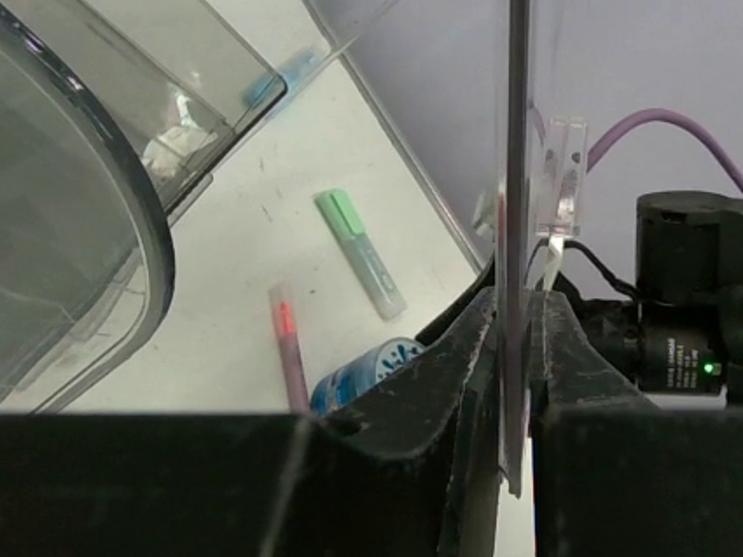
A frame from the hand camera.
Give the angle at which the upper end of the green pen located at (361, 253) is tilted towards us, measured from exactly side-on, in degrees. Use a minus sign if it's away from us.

-4

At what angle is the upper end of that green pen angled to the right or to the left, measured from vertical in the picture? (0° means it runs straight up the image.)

left by 29°

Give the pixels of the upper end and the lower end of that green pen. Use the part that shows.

(326, 190) and (396, 316)

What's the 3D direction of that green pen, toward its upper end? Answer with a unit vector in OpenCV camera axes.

x=-0.48, y=-0.88, z=0.03

